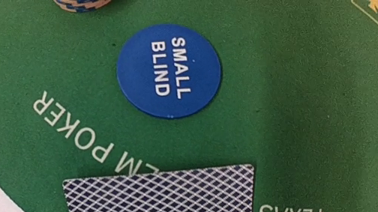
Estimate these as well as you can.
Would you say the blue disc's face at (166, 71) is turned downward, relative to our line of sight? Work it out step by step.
Normal (right, down, forward): [0.15, -0.22, -0.96]
Result: nope
